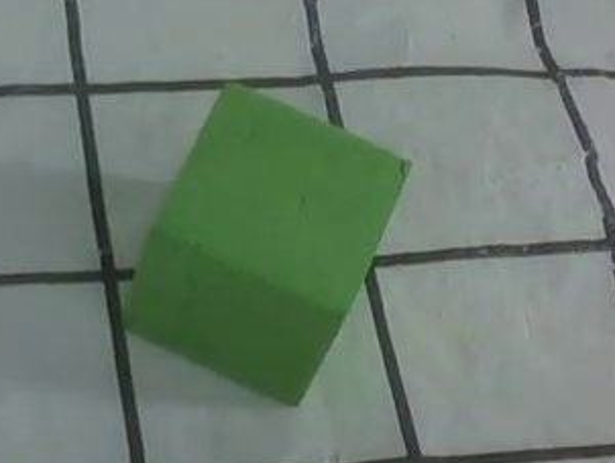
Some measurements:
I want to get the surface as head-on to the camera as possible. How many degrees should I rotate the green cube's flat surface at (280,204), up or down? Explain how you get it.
Normal (right, down, forward): (0.25, -0.50, -0.83)
Result: Turn it down by 32 degrees.
